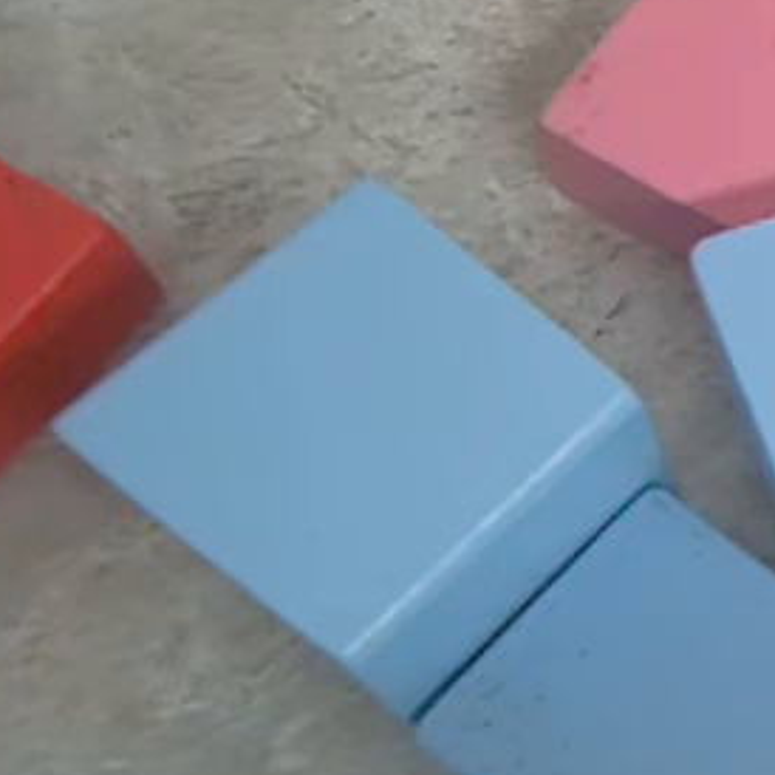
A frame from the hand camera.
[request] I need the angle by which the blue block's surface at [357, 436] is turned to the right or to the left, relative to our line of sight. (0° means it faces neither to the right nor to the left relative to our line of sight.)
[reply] 12° to the left
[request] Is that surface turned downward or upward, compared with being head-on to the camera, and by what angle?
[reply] 18° upward
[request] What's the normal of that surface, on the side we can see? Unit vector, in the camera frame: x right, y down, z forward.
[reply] (-0.19, -0.32, -0.93)
